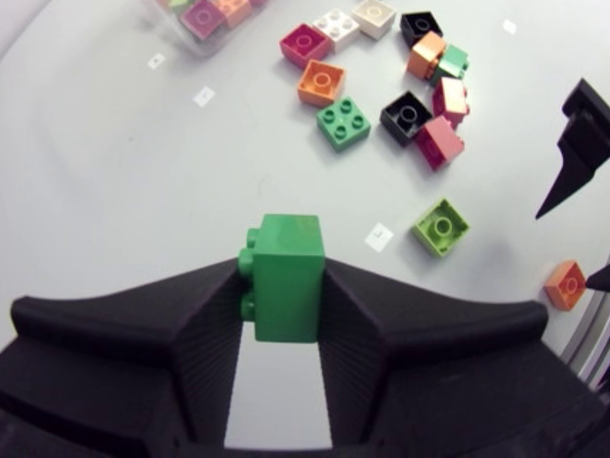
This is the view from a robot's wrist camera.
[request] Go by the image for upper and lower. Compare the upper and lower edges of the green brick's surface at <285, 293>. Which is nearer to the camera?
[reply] The upper edge.
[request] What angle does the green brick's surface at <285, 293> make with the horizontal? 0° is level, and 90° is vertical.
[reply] 27°.
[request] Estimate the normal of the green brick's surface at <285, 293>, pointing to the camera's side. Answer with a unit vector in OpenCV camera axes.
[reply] (0.04, 0.33, -0.94)
